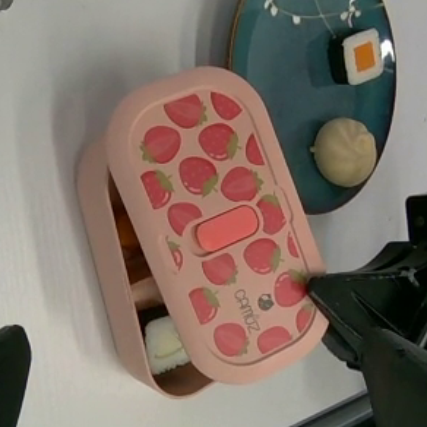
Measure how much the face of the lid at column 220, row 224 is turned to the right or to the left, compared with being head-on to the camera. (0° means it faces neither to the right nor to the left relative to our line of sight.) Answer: Right by 18 degrees
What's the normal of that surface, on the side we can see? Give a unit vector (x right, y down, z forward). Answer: [0.31, -0.05, -0.95]
